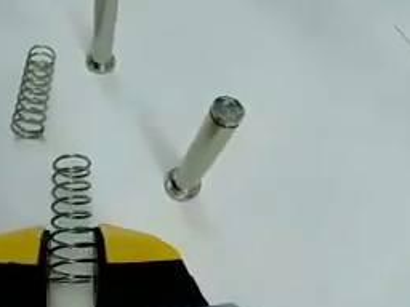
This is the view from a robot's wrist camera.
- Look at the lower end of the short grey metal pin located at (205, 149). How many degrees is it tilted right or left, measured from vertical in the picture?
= Left by 30°.
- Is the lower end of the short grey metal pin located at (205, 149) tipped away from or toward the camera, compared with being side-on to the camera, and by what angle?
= Away from the camera by 56°.
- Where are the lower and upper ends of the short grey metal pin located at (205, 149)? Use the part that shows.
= (174, 198) and (233, 98)
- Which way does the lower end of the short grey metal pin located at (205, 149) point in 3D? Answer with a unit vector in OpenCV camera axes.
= (-0.30, 0.50, 0.81)
